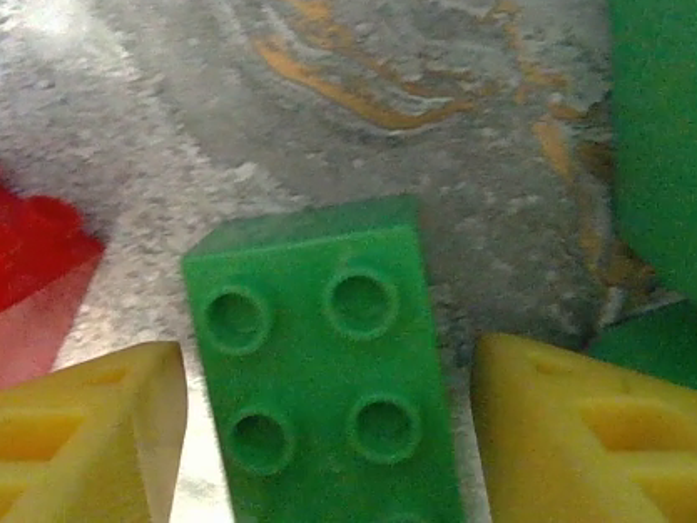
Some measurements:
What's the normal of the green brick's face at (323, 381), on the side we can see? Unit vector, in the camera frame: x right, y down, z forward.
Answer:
[-0.08, 0.28, -0.96]
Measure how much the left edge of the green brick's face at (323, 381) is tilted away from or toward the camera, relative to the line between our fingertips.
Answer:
7° away
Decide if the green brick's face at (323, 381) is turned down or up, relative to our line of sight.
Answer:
down
